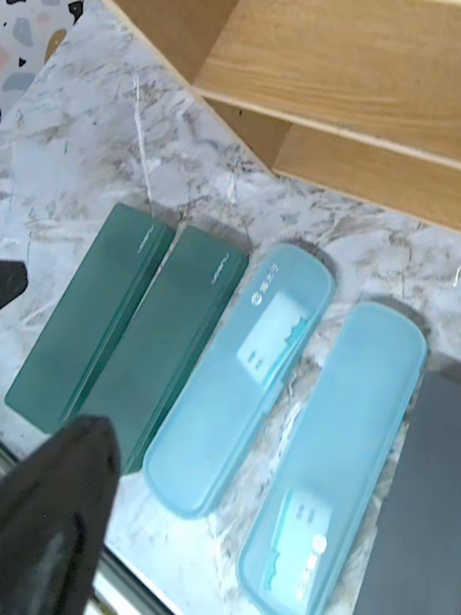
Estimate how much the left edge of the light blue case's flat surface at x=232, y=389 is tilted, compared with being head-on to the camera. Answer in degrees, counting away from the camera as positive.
26
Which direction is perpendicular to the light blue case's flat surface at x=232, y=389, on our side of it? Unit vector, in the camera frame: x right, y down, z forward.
x=-0.45, y=-0.21, z=-0.87
